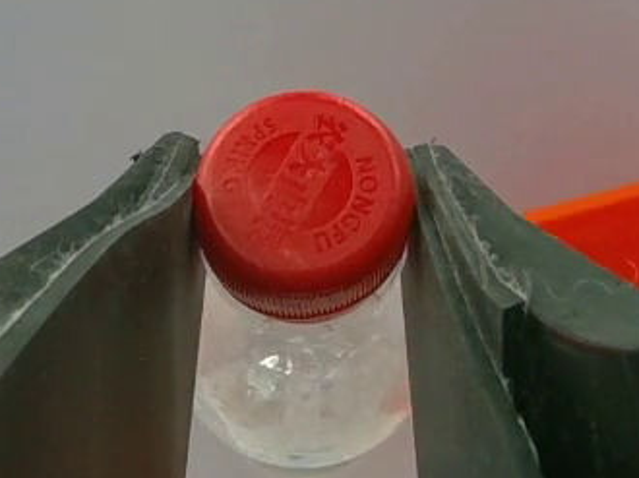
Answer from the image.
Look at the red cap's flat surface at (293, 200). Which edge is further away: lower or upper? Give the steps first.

Normal (right, down, forward): (-0.05, -0.18, -0.98)
Result: Upper.

